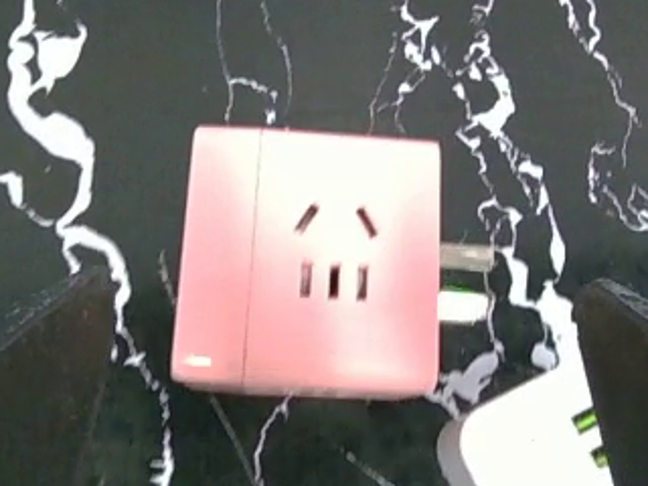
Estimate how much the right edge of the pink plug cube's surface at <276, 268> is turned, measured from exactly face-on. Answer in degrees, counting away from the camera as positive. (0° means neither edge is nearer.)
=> 0
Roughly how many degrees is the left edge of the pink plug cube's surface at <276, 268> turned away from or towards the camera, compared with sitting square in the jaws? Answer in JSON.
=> {"direction": "towards", "degrees": 5}
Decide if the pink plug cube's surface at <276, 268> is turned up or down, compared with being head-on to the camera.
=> up
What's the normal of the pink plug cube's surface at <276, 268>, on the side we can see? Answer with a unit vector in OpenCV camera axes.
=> x=0.05, y=-0.20, z=-0.98
